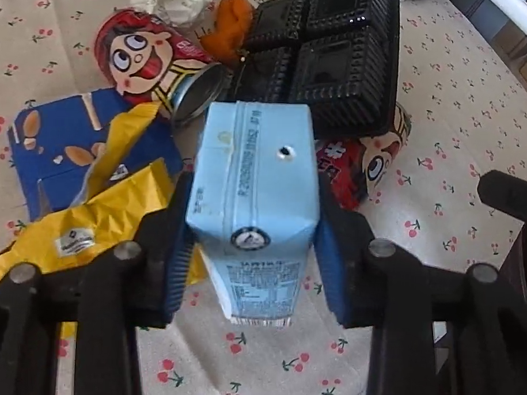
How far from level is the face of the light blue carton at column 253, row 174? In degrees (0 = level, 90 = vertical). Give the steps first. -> Normal (right, down, forward): x=0.06, y=-0.49, z=-0.87
Up: x=0.30, y=-0.31, z=-0.90
Result: 17°
